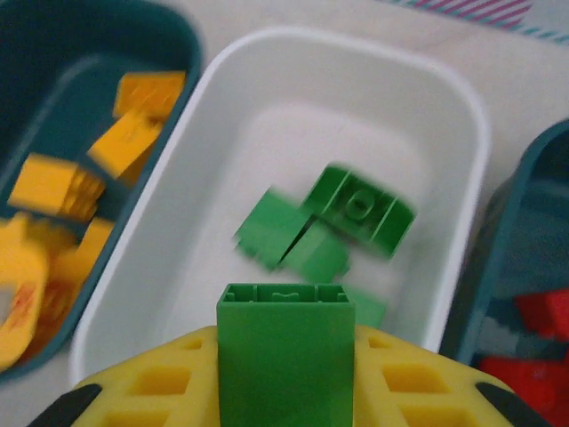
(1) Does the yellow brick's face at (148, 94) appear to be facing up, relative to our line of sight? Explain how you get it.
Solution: Normal (right, down, forward): (-0.11, -0.27, -0.96)
Result: Yes.
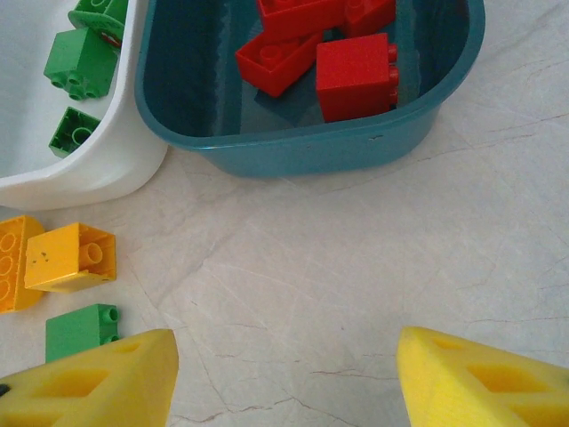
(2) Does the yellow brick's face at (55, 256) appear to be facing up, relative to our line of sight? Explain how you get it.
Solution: Normal (right, down, forward): (-0.26, -0.30, -0.92)
Result: Yes.
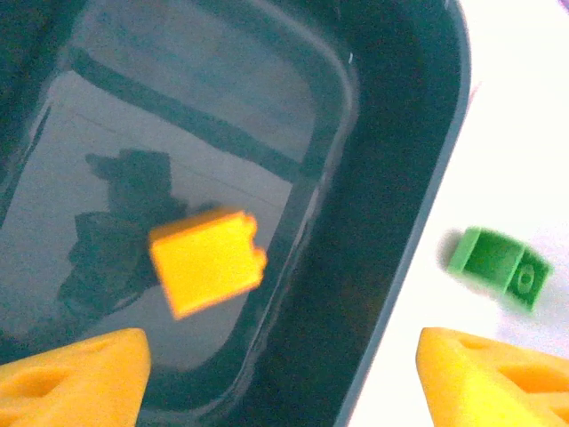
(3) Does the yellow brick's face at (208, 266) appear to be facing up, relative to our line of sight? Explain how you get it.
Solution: Normal (right, down, forward): (0.37, 0.08, -0.93)
Result: No.
